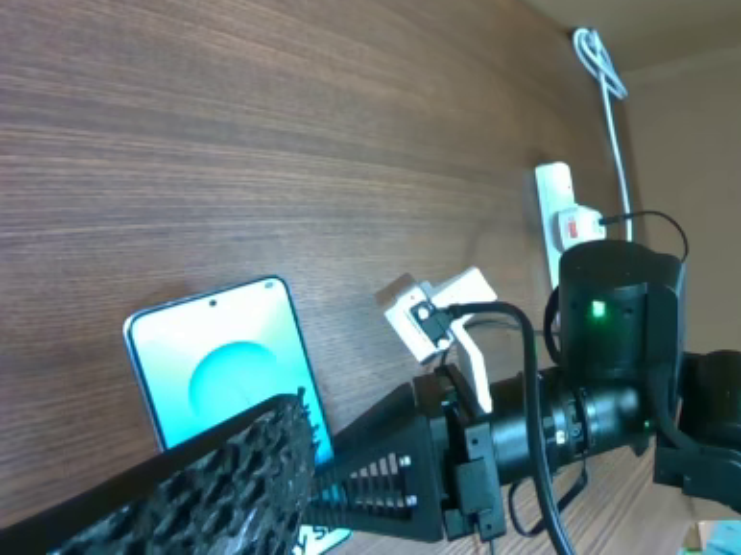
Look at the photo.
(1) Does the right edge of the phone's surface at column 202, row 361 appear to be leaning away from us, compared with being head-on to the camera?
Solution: Yes.
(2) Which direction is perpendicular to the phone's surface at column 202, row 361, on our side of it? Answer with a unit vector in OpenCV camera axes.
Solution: (0.73, -0.11, -0.68)
